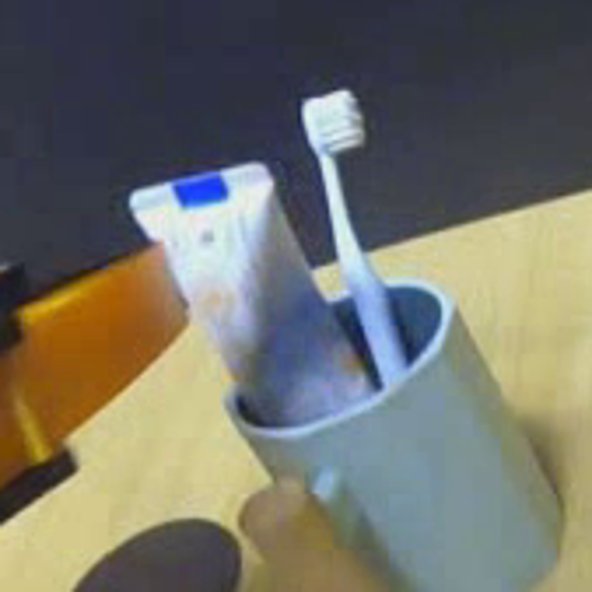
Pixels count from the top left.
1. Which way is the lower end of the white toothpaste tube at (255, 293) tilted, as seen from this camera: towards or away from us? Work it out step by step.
Ends: lower (324, 419); upper (190, 166)
Axis, upper to lower (right, down, forward): [0.39, 0.82, 0.42]
Result: Away from us.
